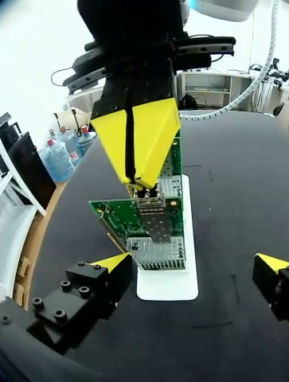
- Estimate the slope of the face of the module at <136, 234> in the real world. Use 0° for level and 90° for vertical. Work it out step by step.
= Normal (right, down, forward): (-0.12, 0.63, -0.77)
Up: (-0.20, -0.69, -0.70)
Result: 83°
